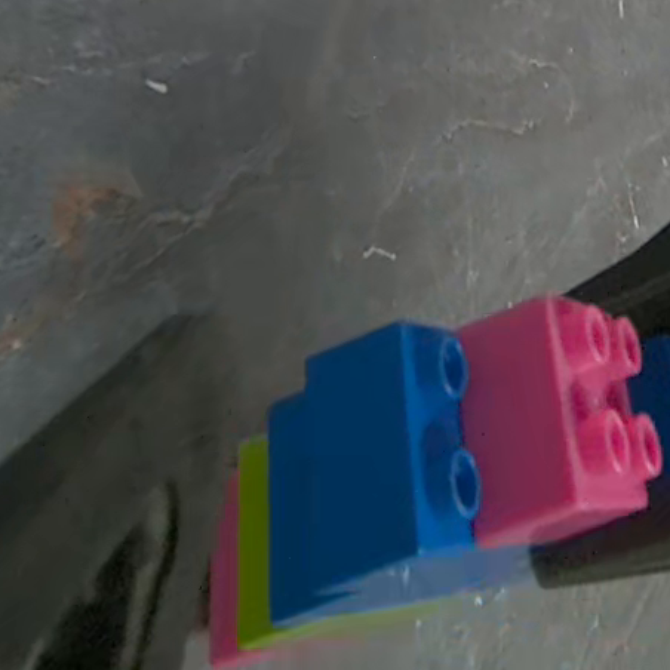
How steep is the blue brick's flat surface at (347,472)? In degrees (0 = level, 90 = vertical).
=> 82°.
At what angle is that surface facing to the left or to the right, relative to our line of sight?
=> To the left by 44°.
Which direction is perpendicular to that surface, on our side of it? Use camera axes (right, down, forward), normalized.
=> (-0.70, -0.05, -0.71)
